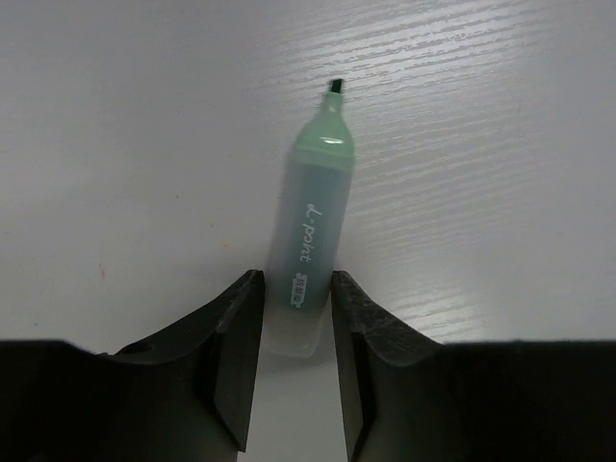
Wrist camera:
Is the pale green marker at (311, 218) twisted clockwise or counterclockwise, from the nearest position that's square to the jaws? Clockwise.
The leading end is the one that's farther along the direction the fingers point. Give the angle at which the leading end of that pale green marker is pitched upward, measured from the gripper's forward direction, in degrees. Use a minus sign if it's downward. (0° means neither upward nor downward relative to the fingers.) 47
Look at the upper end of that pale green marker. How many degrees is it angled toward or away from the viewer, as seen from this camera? 6 deg toward the viewer.
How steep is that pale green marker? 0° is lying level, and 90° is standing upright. 1 deg.
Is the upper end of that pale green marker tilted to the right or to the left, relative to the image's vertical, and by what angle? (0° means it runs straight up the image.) 11 deg to the right.
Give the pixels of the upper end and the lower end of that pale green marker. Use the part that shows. (339, 78) and (284, 353)
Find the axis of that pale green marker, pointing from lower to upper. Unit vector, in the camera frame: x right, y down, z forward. [0.19, -0.97, -0.13]
